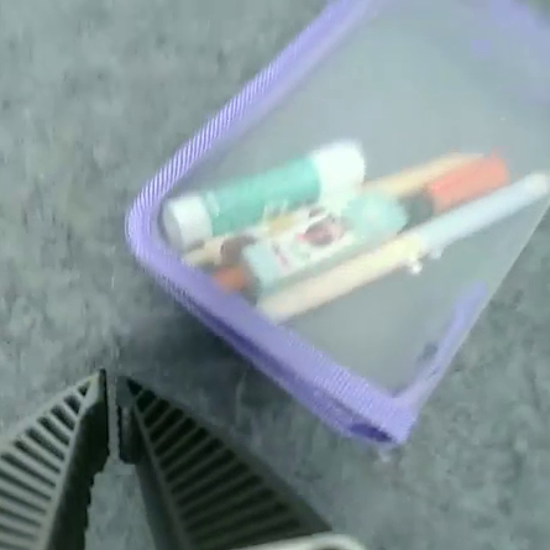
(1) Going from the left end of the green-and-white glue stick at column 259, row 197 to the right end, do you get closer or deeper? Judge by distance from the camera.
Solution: Deeper
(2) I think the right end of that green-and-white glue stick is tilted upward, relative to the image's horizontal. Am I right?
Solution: Yes
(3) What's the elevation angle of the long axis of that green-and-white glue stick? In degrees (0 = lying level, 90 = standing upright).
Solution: 1 degree
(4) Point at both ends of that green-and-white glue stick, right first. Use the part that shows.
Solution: column 364, row 159 and column 164, row 231
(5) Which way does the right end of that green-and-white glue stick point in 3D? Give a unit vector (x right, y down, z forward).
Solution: [0.85, -0.33, 0.40]
